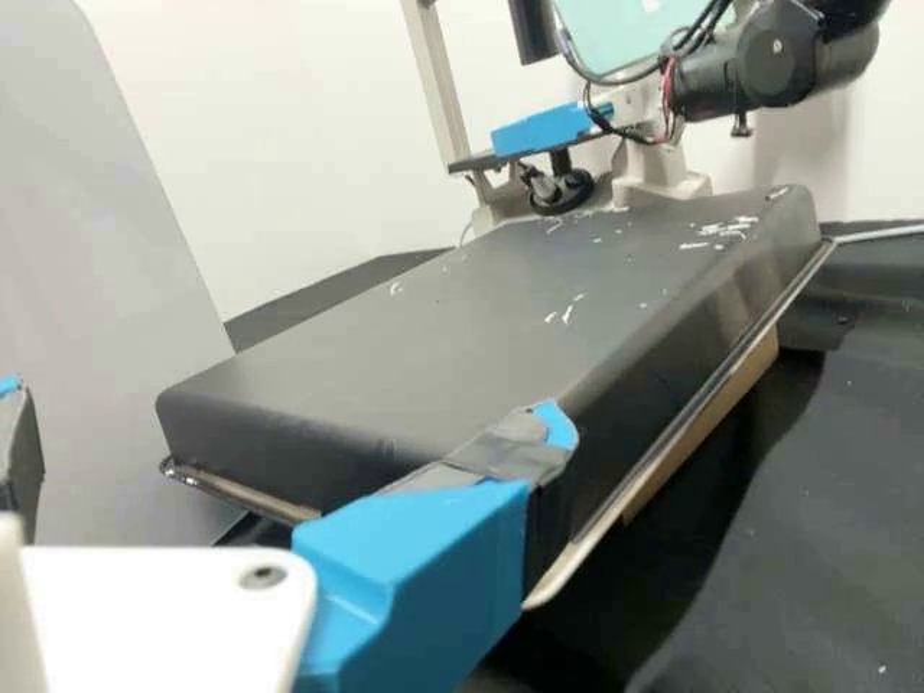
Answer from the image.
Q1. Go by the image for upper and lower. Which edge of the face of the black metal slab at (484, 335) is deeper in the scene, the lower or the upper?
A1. Upper

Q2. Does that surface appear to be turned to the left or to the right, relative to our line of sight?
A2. Left

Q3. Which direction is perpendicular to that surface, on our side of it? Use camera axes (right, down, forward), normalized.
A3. x=-0.26, y=-0.91, z=-0.33

